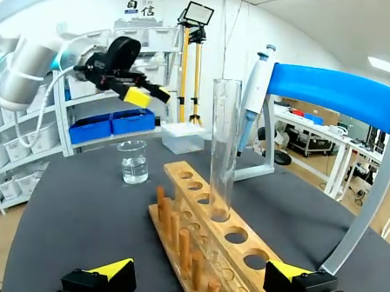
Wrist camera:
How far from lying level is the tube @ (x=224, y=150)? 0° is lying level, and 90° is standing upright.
85 degrees.
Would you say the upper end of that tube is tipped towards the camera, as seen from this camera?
Yes.
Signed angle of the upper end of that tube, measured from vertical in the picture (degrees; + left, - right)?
-3
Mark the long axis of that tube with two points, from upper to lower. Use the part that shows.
(x=227, y=79) and (x=220, y=221)
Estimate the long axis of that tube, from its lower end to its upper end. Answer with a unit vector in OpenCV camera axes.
(-0.03, -0.93, -0.37)
